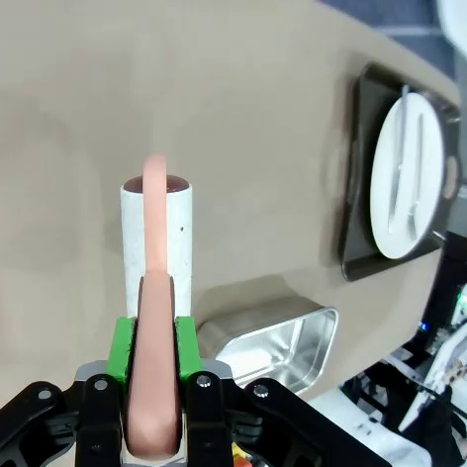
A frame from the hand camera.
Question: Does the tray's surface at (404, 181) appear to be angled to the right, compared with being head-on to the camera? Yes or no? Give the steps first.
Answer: Normal (right, down, forward): (0.58, 0.29, -0.76)
Result: yes

